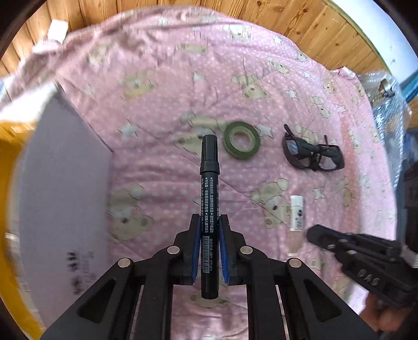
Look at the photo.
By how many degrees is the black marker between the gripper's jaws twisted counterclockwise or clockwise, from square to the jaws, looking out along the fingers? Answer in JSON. {"direction": "CW", "degrees": 1}
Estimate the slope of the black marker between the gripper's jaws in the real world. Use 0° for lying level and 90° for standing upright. 1°
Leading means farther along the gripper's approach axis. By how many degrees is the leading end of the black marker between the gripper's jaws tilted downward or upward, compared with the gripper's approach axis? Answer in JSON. {"direction": "up", "degrees": 61}
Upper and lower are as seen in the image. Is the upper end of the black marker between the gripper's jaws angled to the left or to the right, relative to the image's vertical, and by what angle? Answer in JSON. {"direction": "right", "degrees": 1}
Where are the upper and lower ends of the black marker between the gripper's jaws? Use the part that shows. (210, 134) and (208, 299)
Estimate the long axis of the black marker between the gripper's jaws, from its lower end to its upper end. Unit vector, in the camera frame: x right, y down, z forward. [0.01, -0.96, 0.29]
